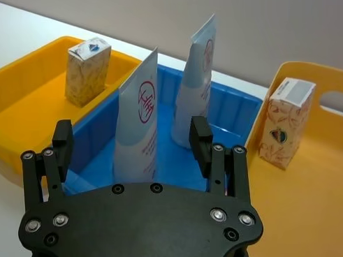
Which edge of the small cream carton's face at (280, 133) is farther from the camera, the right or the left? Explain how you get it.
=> Normal (right, down, forward): (-0.53, 0.54, -0.66)
Result: left
